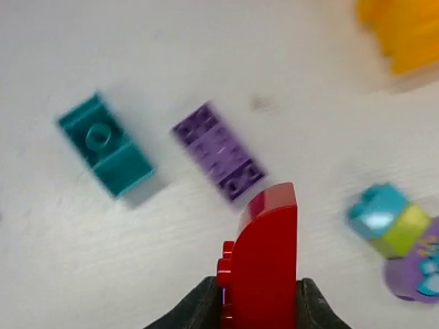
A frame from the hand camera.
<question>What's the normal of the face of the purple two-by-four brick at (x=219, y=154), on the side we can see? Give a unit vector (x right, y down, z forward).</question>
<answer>[-0.03, -0.23, -0.97]</answer>
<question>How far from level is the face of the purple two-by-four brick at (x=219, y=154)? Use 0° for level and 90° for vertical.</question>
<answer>2°</answer>
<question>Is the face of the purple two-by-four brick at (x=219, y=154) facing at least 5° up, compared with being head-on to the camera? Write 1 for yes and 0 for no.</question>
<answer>1</answer>
